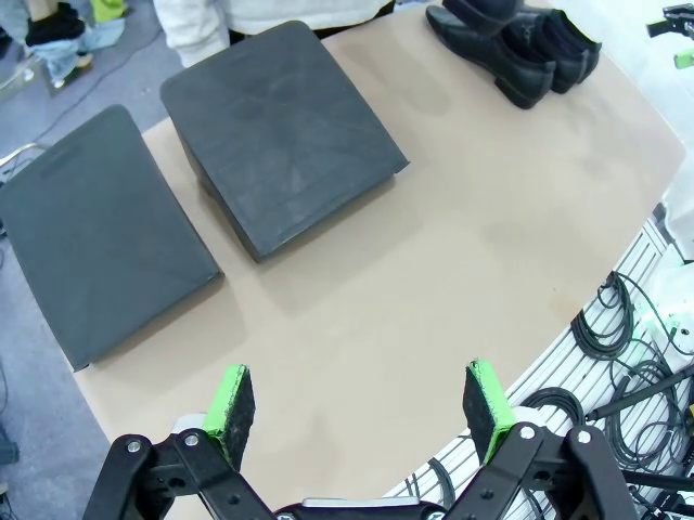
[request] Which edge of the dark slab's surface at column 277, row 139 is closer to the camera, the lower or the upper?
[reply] the lower edge
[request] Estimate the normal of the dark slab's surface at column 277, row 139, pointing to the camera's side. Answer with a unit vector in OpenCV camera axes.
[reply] x=0.24, y=-0.08, z=-0.97
